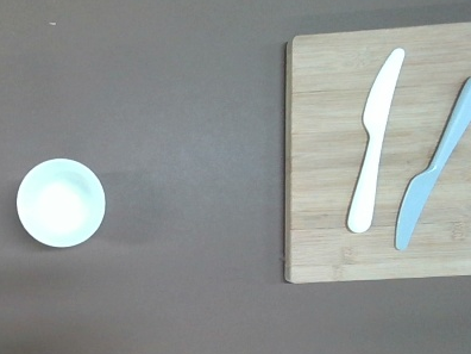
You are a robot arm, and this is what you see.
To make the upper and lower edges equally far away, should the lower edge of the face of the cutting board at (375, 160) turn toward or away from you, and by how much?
turn it 5° away from me

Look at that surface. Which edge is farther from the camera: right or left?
the right edge

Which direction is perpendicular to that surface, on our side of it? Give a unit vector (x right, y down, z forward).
(0.26, -0.06, -0.96)

